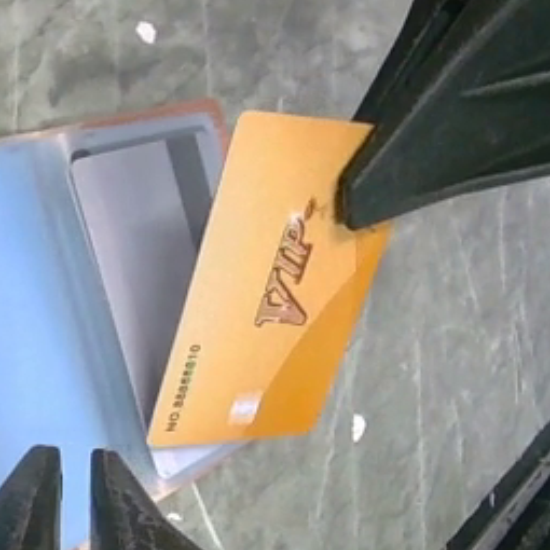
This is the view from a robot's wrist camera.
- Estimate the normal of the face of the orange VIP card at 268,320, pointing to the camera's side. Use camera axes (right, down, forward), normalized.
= (0.55, 0.43, -0.72)
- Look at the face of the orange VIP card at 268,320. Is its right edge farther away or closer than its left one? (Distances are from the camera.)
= farther away
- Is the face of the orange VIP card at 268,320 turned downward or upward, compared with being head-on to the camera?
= down
